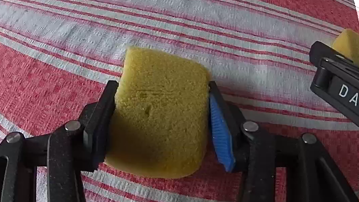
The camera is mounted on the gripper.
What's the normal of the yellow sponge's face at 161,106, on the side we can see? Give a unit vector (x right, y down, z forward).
(0.19, -0.36, -0.91)

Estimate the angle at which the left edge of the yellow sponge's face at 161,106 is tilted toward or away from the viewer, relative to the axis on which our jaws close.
Toward the viewer by 5°.

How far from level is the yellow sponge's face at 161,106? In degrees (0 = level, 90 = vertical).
5°.

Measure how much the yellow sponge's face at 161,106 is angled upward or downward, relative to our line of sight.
Upward by 20°.

